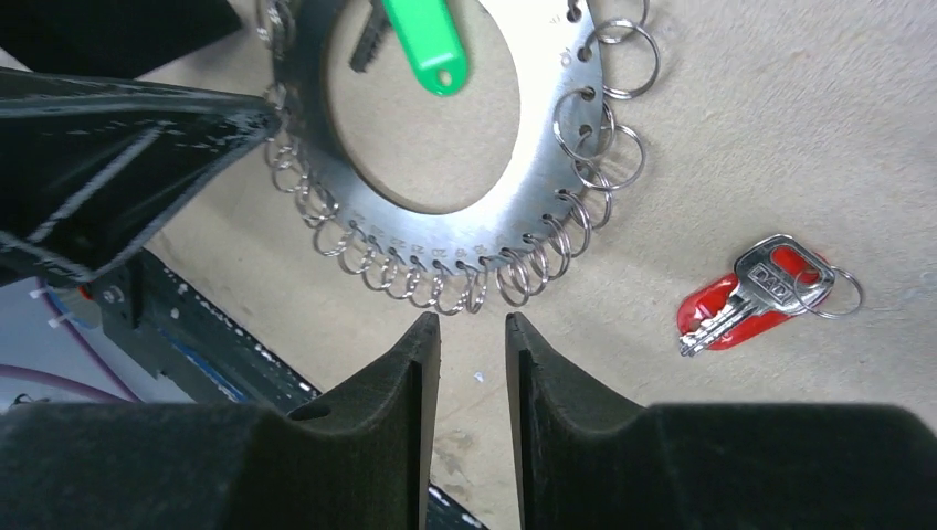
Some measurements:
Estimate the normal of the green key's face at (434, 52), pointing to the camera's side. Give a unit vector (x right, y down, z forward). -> x=-0.42, y=0.62, z=-0.67
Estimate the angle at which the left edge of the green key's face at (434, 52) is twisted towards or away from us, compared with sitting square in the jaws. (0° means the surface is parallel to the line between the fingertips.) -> Away from us by 24°.
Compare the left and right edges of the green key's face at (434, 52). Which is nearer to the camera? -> The right edge.
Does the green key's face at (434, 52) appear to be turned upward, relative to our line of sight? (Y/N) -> N
